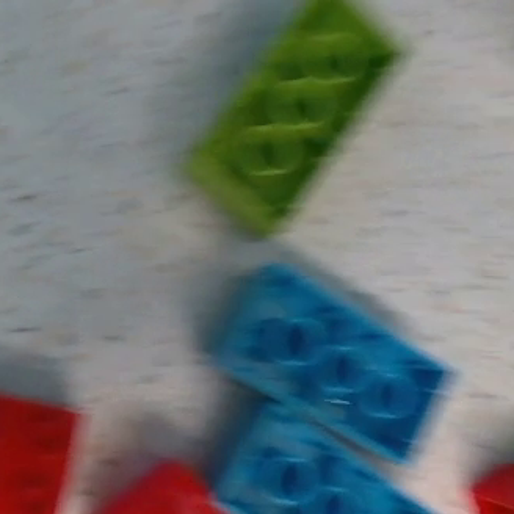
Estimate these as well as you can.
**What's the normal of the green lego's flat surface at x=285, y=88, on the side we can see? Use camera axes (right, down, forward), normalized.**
(0.39, -0.09, -0.92)

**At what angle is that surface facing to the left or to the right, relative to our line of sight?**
26 deg right

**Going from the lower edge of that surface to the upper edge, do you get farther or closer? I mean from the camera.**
Farther

